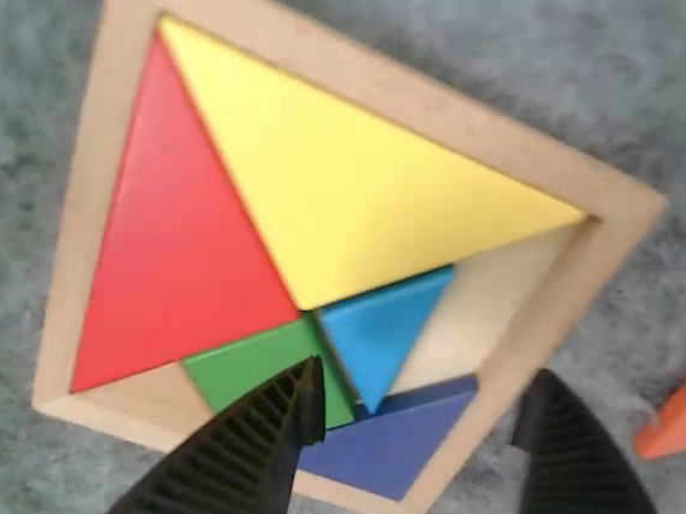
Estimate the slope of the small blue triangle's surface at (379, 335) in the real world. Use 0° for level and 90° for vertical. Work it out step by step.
Normal (right, down, forward): (-0.01, 0.46, -0.89)
Up: (-0.05, 0.44, -0.89)
Result: 3°
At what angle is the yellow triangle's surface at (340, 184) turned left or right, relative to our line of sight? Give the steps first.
Normal (right, down, forward): (-0.05, 0.44, -0.90)
Result: Left by 3°
